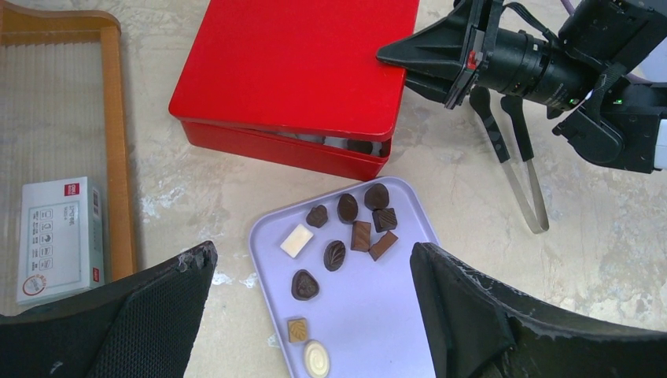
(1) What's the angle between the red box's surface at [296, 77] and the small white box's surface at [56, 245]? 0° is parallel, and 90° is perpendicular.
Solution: 22 degrees
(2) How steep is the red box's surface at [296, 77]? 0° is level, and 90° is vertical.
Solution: 21 degrees
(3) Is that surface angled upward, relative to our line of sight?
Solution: yep
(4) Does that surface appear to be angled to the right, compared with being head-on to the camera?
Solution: nope
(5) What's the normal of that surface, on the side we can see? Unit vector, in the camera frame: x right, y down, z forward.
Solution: [-0.18, -0.31, -0.93]
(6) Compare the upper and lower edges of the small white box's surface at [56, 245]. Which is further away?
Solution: upper
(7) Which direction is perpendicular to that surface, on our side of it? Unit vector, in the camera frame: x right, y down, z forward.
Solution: [0.19, -0.37, -0.91]
